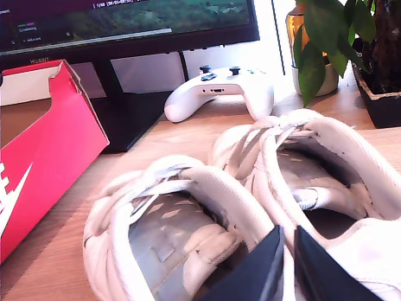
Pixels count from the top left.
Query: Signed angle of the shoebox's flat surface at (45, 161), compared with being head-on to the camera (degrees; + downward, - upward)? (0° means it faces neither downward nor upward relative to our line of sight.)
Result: -5
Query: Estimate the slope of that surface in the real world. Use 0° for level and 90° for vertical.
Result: 90°
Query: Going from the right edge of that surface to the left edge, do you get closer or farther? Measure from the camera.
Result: Closer
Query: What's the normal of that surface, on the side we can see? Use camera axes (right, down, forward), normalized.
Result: (0.92, -0.08, -0.39)
